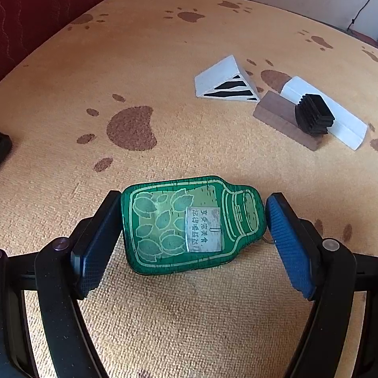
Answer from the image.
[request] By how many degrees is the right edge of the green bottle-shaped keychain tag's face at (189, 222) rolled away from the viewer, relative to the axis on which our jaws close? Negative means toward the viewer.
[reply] 5
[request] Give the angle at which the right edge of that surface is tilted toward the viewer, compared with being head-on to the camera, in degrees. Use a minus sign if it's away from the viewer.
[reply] -4
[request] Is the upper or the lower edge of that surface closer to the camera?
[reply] Lower
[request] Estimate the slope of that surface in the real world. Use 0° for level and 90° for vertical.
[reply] 12°
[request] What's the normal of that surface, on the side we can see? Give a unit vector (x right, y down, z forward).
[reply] [0.07, -0.31, -0.95]
